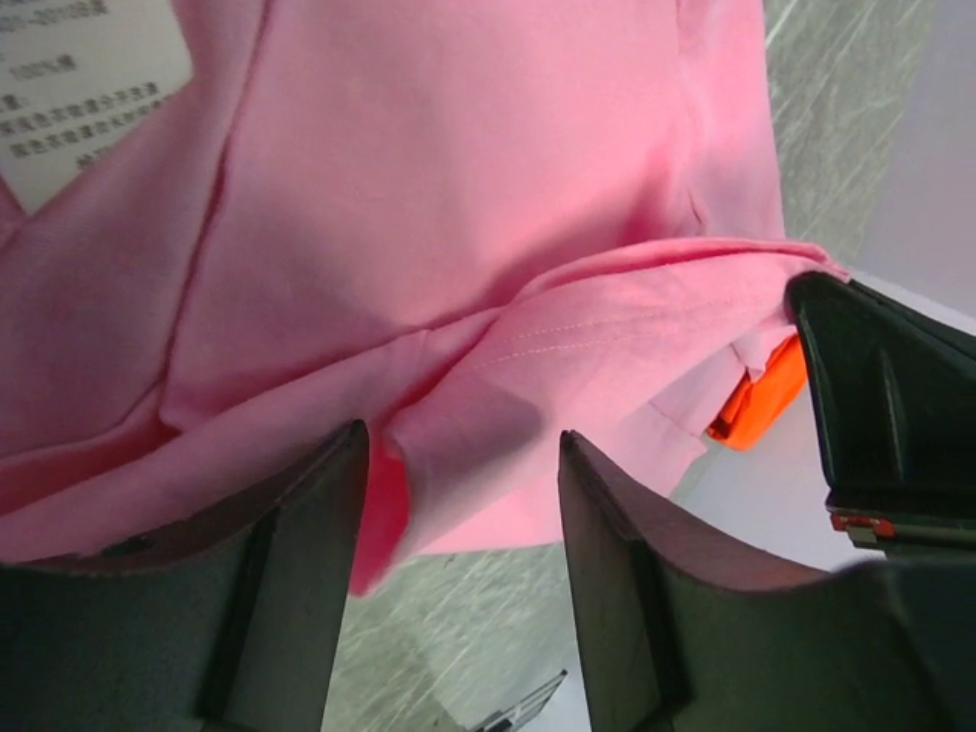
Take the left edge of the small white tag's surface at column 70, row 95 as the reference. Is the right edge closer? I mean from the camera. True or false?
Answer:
false
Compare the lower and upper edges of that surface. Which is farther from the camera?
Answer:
the lower edge
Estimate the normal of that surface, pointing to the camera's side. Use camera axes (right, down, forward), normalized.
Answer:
(0.65, 0.54, -0.54)
